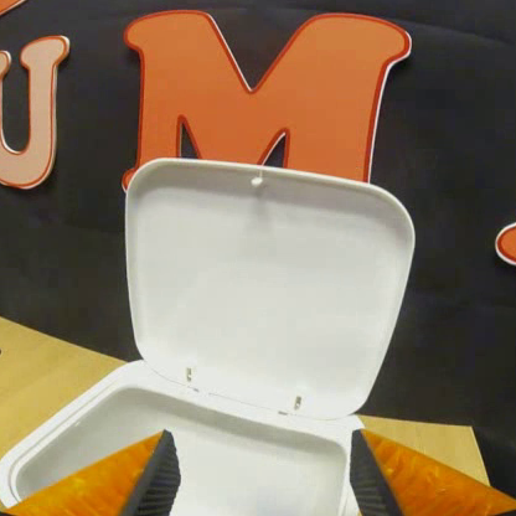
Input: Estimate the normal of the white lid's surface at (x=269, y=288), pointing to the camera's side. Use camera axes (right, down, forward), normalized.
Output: x=-0.29, y=0.35, z=-0.89
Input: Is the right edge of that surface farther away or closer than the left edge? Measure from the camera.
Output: Closer.
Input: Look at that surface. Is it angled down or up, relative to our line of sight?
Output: Down.
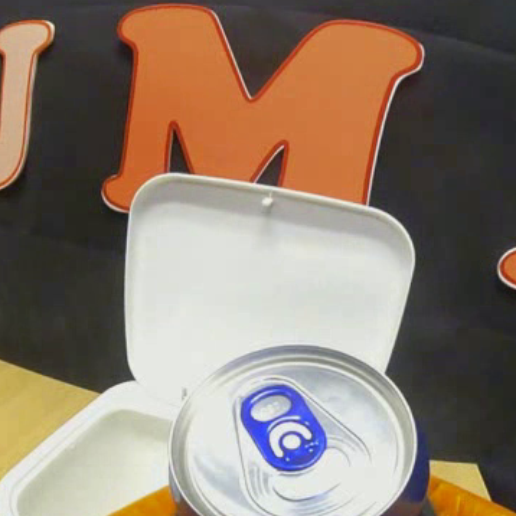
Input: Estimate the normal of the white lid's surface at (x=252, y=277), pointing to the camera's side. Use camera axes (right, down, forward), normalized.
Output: x=-0.23, y=0.30, z=-0.93
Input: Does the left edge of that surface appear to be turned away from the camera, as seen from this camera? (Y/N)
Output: Y
